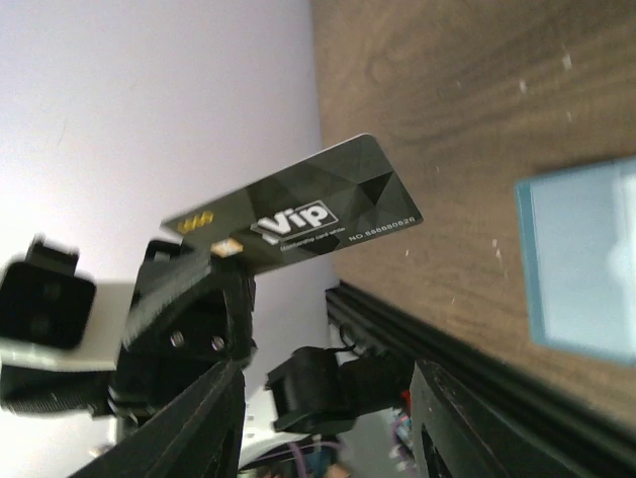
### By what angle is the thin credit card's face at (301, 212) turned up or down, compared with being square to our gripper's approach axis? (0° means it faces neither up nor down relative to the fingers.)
29° down.

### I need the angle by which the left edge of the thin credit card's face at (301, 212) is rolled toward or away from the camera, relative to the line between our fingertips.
1° toward.

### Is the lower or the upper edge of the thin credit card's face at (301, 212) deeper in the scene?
Lower.

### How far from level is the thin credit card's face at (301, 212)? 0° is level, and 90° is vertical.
75°.

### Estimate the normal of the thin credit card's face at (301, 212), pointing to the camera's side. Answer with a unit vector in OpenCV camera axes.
(0.00, 0.80, -0.60)

